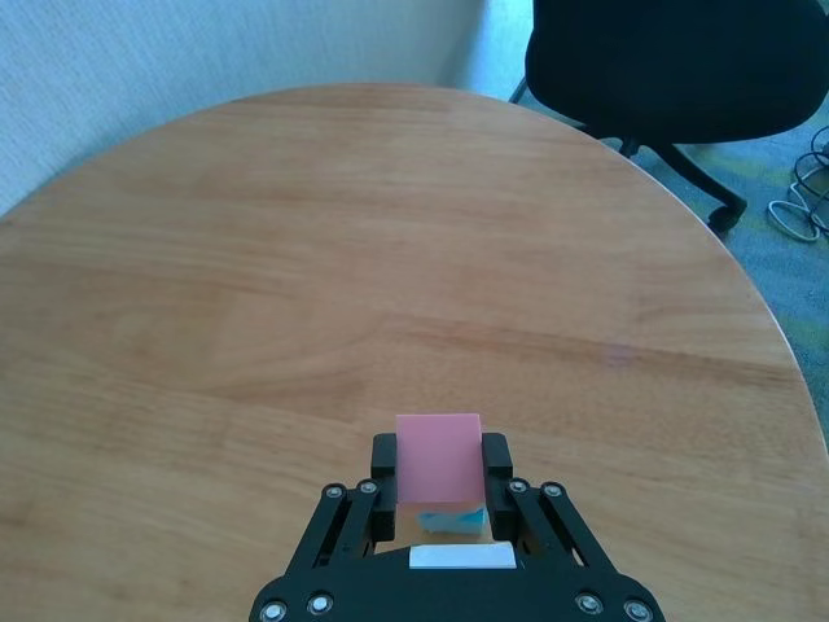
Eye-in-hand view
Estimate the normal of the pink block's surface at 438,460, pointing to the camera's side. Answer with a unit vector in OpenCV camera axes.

[-0.02, -0.61, -0.80]

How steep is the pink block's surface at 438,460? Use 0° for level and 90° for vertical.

7°.

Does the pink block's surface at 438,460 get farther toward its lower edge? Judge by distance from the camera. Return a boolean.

False

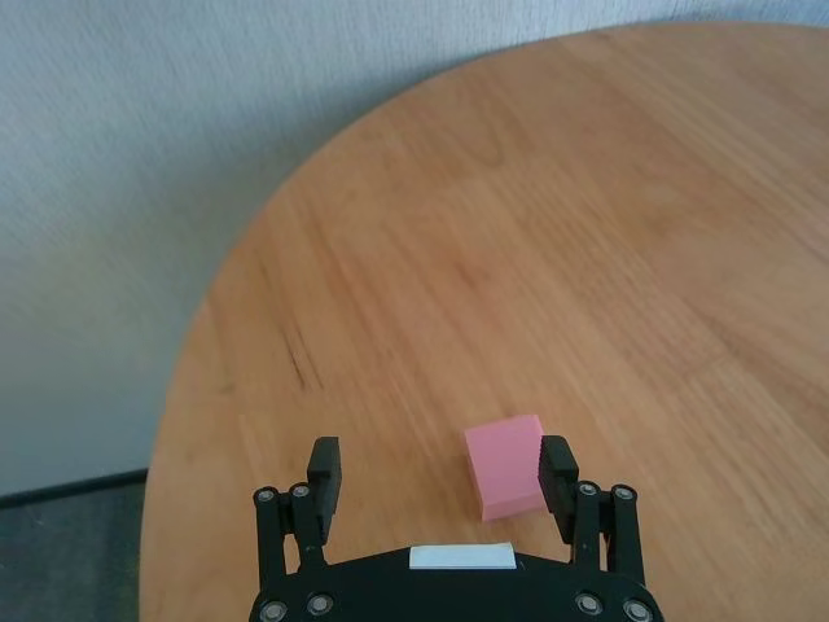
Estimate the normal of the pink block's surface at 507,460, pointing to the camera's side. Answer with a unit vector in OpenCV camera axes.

[-0.11, -0.54, -0.84]

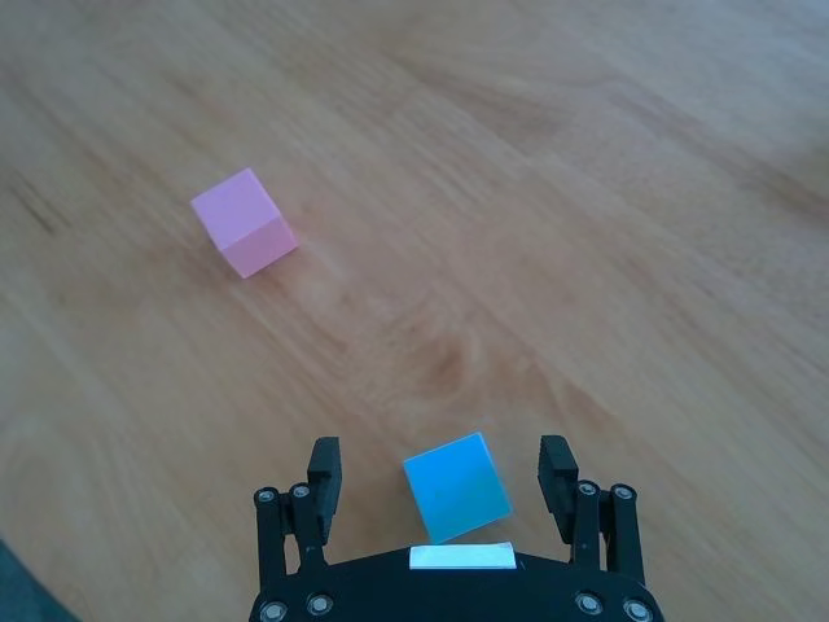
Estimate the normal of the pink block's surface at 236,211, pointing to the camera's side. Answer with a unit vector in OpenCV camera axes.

[-0.04, -0.33, -0.94]

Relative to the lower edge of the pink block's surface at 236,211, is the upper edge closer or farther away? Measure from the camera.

Farther away.

